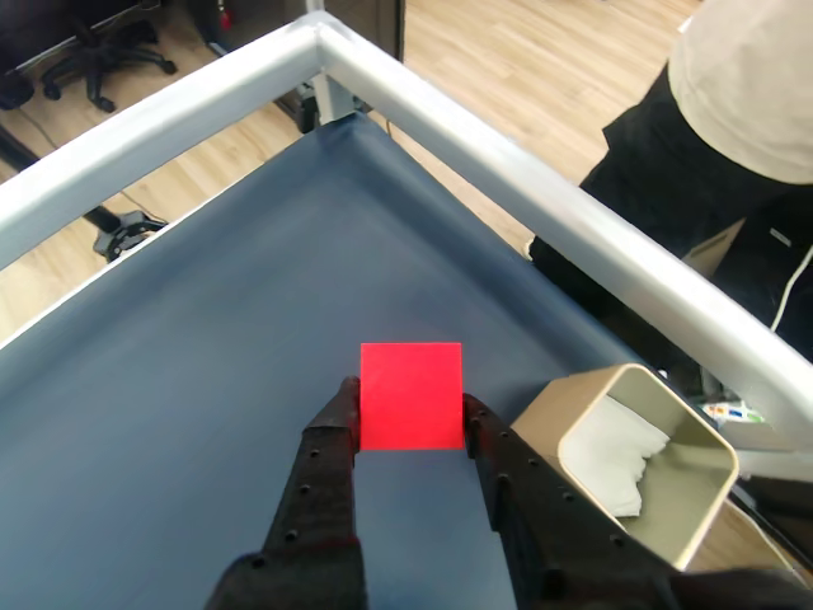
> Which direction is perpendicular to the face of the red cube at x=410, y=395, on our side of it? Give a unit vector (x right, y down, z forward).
(0.02, -0.12, -0.99)
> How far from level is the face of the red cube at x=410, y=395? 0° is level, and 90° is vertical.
12 deg
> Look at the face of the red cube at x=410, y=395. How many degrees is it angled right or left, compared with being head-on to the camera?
2 deg right
